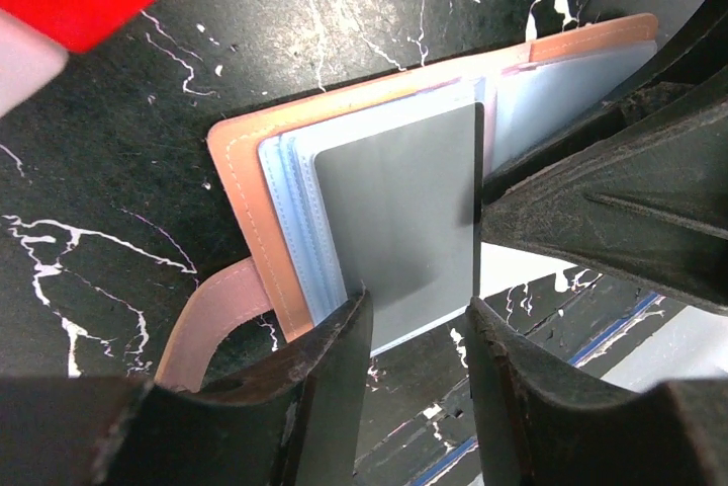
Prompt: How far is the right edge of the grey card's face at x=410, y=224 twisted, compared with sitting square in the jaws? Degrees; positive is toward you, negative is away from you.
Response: -29

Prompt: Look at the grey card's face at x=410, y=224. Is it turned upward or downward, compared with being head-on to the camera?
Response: Down

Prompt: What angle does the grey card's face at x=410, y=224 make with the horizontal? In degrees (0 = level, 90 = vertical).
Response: 2 degrees

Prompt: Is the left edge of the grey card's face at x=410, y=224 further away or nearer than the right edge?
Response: Nearer

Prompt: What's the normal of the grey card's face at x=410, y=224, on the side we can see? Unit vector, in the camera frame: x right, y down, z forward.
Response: [0.39, 0.50, -0.78]

